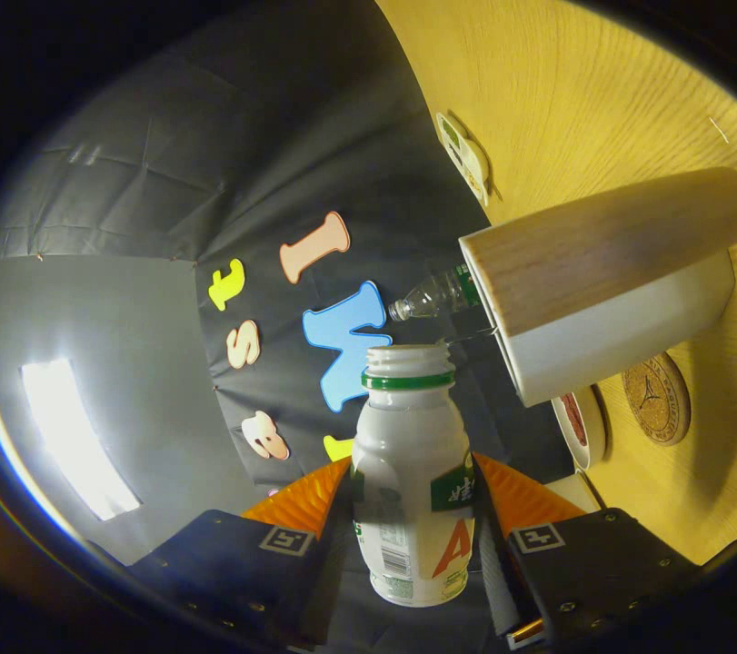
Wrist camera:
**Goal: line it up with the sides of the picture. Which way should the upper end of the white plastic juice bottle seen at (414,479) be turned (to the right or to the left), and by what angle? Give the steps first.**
Ends: upper (407,345); lower (423,605)
Result: Turn it 4° right

